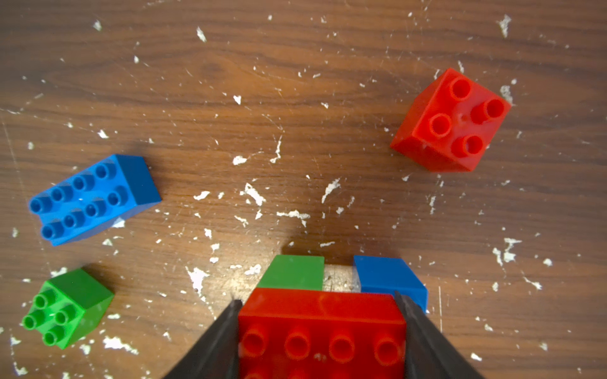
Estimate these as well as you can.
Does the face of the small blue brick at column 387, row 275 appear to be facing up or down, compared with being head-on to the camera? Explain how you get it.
Normal (right, down, forward): [0.02, -0.99, -0.13]
Result: Up.
